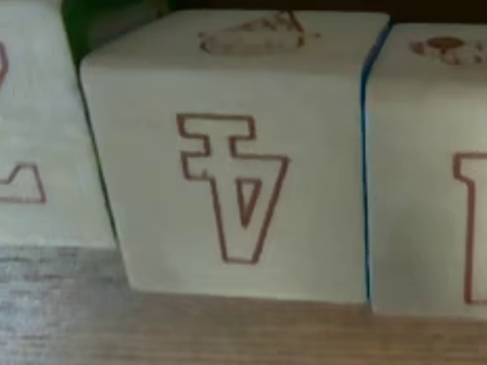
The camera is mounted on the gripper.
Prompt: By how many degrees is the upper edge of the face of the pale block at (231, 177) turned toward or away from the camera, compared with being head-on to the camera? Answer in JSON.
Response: {"direction": "toward", "degrees": 26}

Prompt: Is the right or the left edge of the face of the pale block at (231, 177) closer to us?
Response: Right.

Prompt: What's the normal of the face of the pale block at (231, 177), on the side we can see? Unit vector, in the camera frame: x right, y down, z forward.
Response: [-0.29, 0.42, -0.86]

